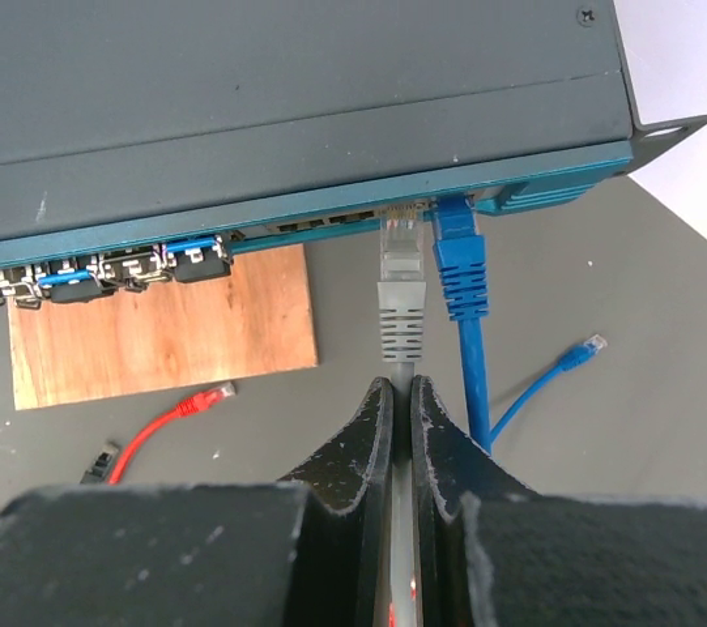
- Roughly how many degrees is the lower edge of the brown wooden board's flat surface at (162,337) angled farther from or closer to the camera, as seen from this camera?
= 2 deg closer
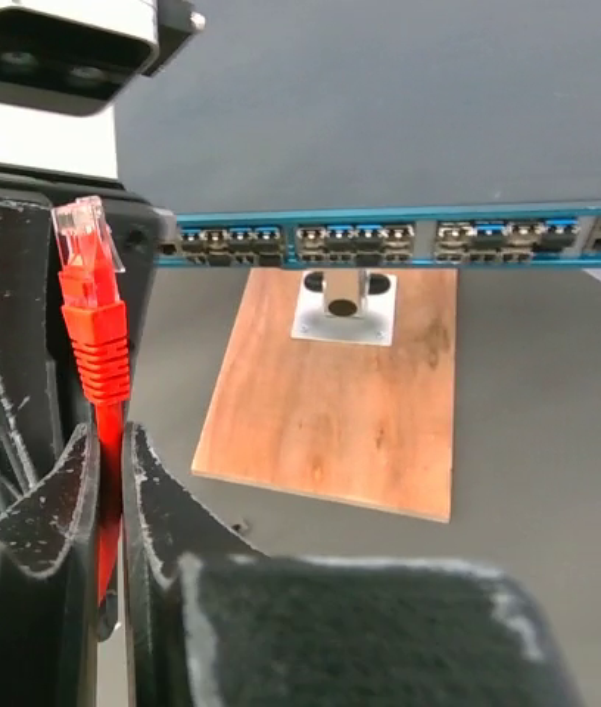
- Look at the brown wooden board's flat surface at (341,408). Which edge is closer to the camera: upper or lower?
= lower
